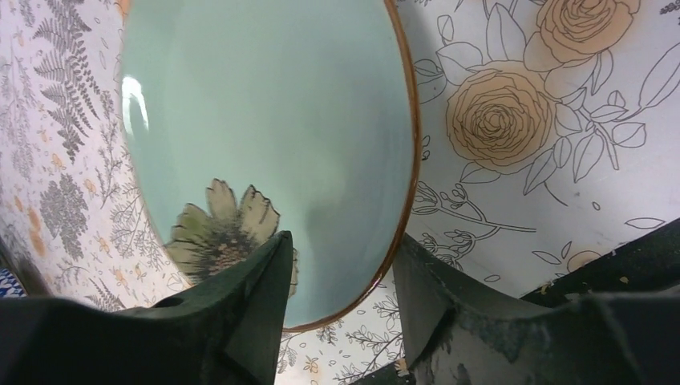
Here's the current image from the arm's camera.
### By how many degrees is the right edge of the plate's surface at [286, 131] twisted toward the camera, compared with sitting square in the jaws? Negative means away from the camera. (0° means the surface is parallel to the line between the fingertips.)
28

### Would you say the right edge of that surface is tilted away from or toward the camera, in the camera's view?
Toward the camera.

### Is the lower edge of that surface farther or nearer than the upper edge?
Farther.

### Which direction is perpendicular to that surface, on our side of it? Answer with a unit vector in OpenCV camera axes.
[-0.48, 0.26, -0.84]

